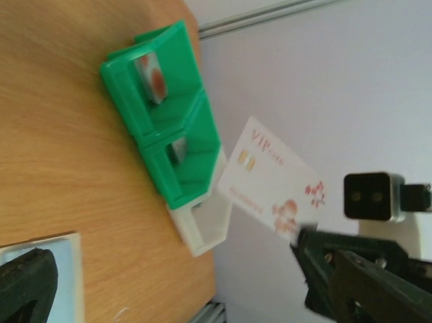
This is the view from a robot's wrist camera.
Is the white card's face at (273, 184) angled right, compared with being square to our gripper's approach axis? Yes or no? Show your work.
Normal (right, down, forward): [0.54, -0.11, -0.83]
Fingers: [-0.06, -0.43, 0.90]
Result: yes
